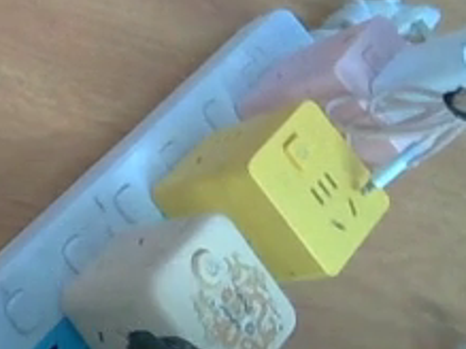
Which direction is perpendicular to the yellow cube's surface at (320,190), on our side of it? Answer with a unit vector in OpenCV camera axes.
(0.71, -0.23, -0.67)
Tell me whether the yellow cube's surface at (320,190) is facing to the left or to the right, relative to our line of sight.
Right
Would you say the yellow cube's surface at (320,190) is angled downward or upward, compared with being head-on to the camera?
Up
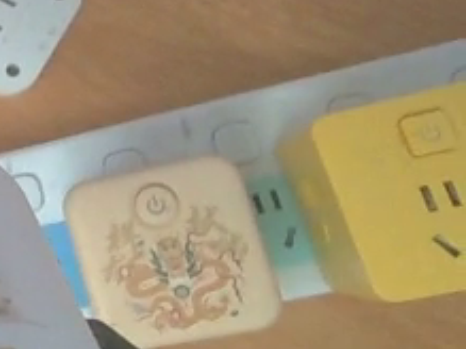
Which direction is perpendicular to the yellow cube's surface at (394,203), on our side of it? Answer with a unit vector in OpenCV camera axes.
(0.13, -0.07, -0.99)
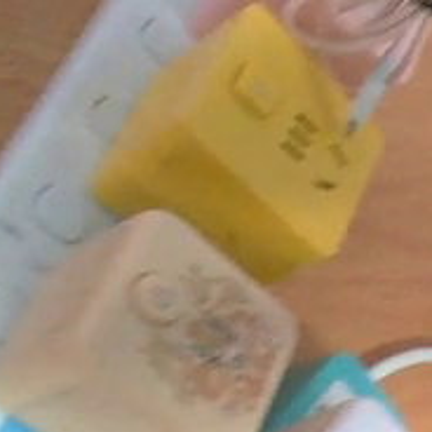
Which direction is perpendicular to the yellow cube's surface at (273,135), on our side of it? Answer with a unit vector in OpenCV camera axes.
(0.54, -0.31, -0.78)
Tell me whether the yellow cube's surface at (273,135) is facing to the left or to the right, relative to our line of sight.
Right
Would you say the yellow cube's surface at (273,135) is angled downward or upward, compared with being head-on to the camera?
Up
